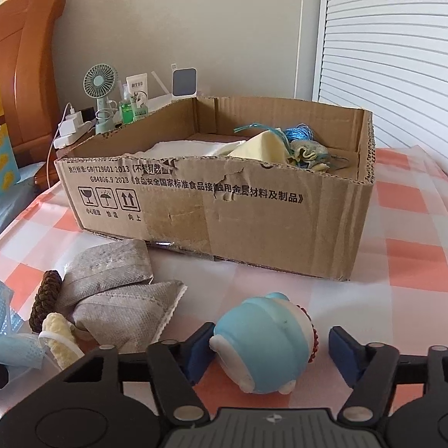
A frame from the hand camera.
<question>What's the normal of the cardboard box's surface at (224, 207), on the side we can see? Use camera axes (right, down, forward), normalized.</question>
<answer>(-0.39, 0.56, -0.73)</answer>
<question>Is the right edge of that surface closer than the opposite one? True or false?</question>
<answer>True.</answer>
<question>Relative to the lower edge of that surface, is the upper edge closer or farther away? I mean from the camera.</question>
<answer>Closer.</answer>
